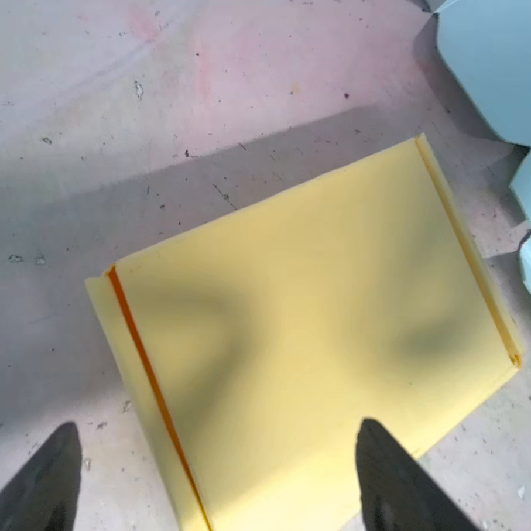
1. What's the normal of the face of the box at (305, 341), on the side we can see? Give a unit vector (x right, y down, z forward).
(0.43, -0.09, -0.90)
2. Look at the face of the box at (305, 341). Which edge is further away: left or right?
the right edge
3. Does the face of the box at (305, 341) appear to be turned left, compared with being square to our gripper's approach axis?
no
